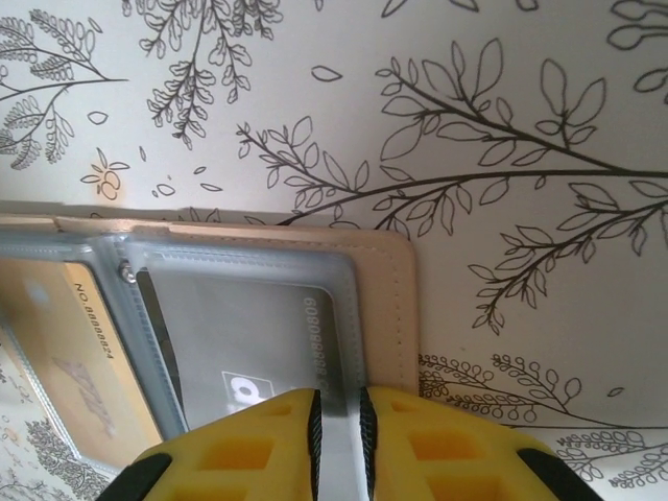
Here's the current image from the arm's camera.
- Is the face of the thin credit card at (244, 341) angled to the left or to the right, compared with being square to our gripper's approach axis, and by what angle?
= 20 deg to the left
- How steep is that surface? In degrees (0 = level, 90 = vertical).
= 3 deg
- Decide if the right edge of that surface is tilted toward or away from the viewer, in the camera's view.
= toward the viewer
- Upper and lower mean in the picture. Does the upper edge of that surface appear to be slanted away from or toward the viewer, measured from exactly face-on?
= toward the viewer
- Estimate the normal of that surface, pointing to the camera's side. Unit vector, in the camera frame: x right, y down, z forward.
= (-0.35, 0.40, -0.85)
